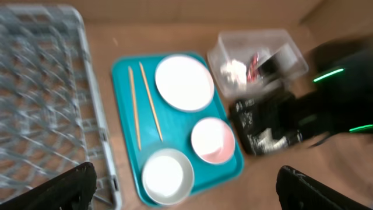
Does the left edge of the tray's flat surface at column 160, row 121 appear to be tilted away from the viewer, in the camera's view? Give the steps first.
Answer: Normal (right, down, forward): [0.30, -0.39, -0.87]
Result: No.
